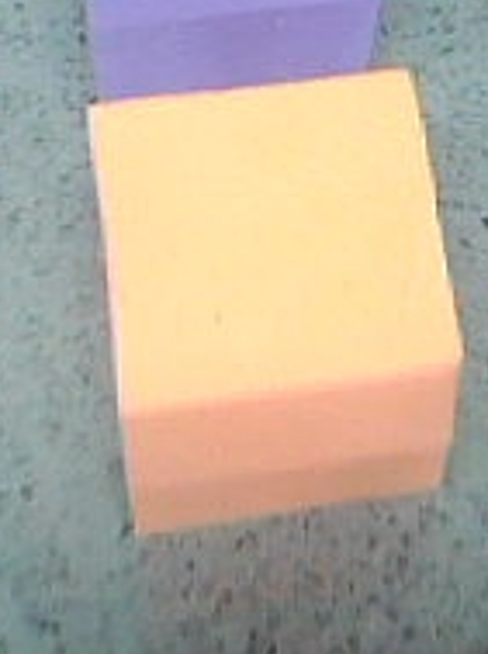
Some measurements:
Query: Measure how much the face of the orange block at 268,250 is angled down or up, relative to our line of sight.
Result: 27° up
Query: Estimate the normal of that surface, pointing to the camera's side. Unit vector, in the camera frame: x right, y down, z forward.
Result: [0.00, -0.41, -0.91]
